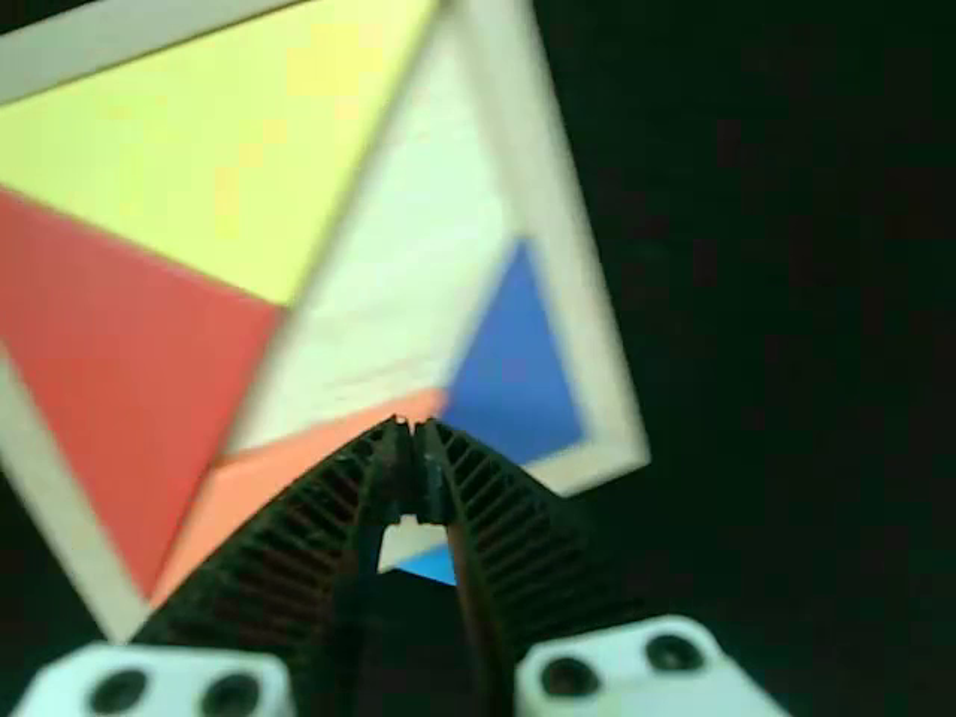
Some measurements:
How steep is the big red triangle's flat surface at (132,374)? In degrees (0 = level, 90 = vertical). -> 0°.
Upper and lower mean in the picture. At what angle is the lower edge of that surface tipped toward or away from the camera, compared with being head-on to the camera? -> Away by 15°.
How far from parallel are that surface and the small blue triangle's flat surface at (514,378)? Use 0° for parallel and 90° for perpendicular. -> 0°.
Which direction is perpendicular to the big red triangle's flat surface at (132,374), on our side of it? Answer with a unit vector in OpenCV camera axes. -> (0.18, 0.23, -0.96)
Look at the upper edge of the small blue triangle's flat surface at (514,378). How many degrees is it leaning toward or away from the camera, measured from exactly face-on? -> Toward by 16°.
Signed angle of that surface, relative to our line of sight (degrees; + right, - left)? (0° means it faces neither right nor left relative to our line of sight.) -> 13
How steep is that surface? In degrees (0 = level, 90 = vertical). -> 1°.
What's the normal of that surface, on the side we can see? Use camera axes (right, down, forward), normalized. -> (0.17, 0.24, -0.96)
